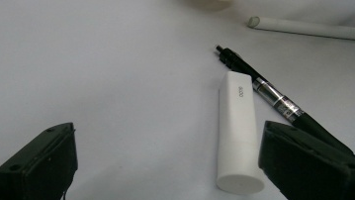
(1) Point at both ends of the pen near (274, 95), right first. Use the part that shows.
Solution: (347, 158) and (216, 46)
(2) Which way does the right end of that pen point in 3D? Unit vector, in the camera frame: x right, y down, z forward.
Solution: x=0.57, y=0.68, z=-0.45
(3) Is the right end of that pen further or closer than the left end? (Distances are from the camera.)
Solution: Closer
